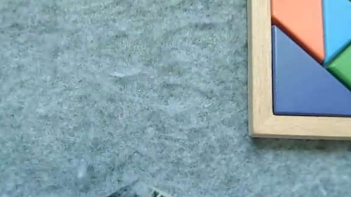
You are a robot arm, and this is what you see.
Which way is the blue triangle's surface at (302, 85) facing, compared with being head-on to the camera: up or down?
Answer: Up
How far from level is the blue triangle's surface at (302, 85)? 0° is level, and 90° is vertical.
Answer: 1 degree
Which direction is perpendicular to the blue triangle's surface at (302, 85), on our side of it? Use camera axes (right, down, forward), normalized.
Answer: (-0.01, -0.35, -0.94)
